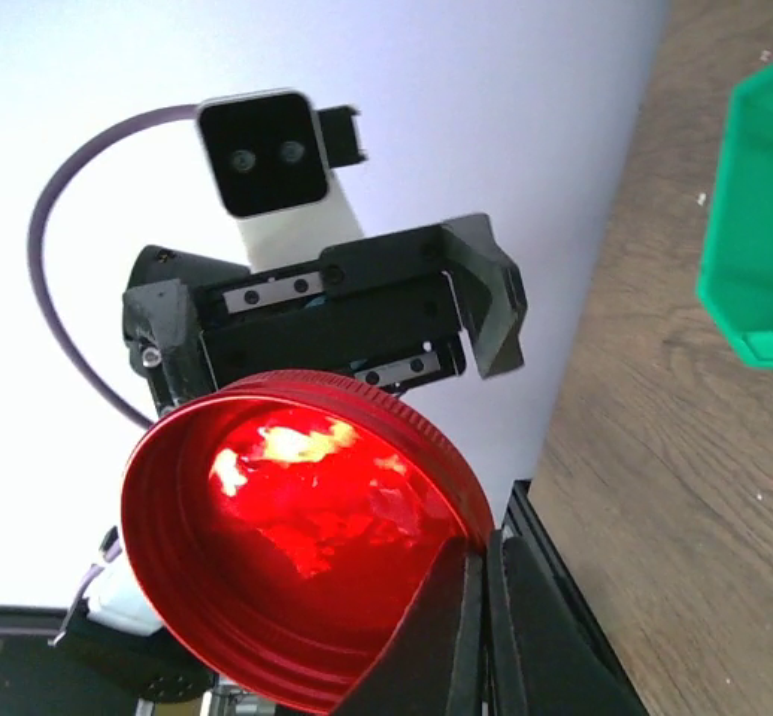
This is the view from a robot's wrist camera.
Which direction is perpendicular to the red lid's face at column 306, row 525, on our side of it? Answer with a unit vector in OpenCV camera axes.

(-0.30, 0.31, -0.90)

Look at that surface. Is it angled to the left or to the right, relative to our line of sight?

Left.

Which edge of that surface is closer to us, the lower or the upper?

Upper.

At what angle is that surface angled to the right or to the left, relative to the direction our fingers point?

Left by 9 deg.

